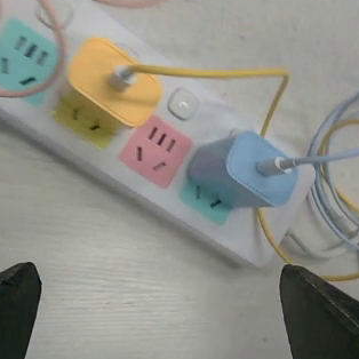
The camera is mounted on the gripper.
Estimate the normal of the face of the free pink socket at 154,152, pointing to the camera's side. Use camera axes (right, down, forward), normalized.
(0.34, -0.02, -0.94)
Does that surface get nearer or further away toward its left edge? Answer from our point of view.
nearer
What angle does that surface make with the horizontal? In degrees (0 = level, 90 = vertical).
2°
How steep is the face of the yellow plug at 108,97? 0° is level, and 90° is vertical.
3°
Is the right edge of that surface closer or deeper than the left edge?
deeper
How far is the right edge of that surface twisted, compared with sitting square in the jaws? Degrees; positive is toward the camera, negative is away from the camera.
-21
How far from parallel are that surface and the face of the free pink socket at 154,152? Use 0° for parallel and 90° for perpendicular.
1°
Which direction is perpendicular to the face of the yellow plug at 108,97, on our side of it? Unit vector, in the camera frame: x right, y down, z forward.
(0.36, -0.02, -0.93)
